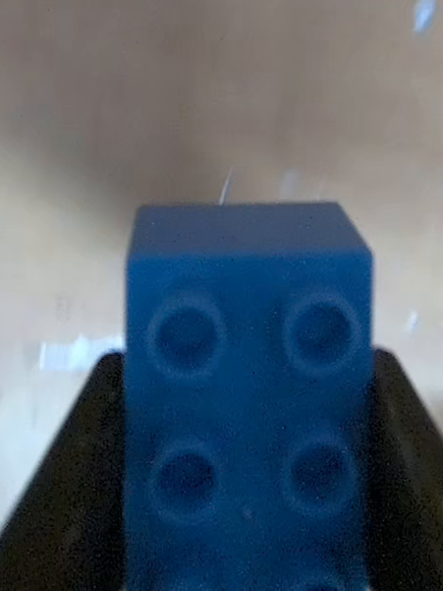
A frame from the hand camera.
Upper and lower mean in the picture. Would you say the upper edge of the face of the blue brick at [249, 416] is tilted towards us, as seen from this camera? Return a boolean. true
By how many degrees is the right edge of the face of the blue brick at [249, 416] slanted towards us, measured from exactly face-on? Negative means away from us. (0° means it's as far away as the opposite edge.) -7
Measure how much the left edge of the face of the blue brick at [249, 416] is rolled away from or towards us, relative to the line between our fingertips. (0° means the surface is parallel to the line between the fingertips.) towards by 5°
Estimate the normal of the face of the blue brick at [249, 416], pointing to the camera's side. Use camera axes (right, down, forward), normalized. (0.07, 0.29, -0.95)
